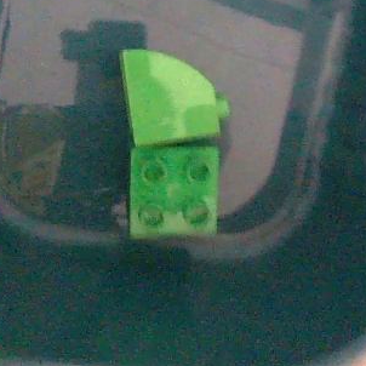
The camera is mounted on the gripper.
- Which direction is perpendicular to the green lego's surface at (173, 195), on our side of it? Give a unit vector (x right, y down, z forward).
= [0.09, 0.25, -0.96]
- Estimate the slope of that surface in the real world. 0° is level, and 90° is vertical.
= 4°
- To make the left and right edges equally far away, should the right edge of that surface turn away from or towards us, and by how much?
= turn it 4° towards us
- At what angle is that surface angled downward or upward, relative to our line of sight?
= 16° down
